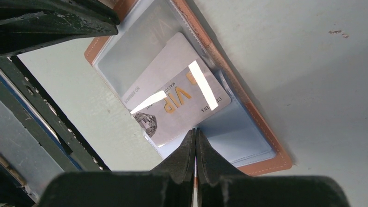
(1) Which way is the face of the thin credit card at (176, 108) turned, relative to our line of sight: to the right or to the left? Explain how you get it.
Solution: Normal (right, down, forward): x=-0.48, y=0.39, z=-0.78
Result: to the left
